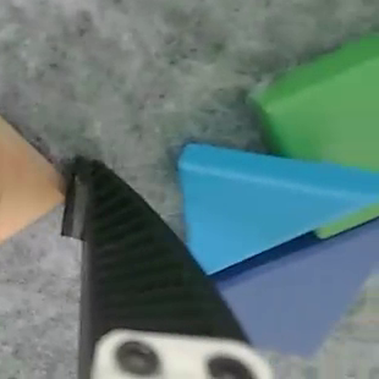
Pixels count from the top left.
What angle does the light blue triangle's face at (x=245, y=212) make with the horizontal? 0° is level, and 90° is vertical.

21 deg.

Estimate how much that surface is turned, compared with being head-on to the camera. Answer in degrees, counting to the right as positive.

-3

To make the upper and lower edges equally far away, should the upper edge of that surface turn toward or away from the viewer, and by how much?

Turn it 46 deg away from the viewer.

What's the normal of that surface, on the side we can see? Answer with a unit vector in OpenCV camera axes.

x=-0.09, y=0.70, z=-0.71

